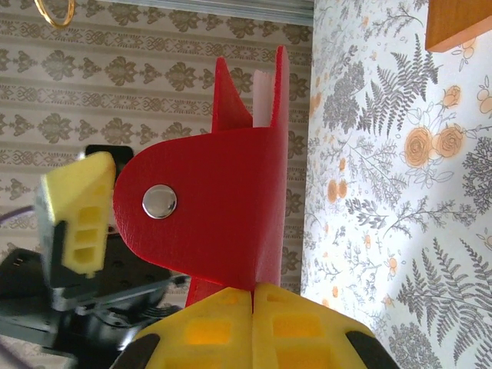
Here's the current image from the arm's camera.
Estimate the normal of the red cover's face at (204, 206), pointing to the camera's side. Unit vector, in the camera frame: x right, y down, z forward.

[-0.08, -0.09, -0.99]

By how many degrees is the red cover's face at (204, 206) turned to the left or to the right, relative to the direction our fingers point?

Left by 5°

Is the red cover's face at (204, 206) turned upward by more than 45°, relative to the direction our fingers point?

No

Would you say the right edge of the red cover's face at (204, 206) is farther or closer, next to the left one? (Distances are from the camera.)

Closer

